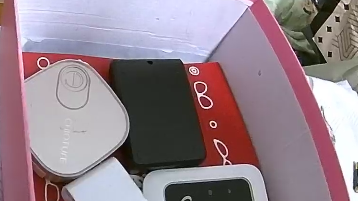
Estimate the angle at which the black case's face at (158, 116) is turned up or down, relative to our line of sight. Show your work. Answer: Normal (right, down, forward): x=0.39, y=-0.51, z=-0.77
Result: 30° up
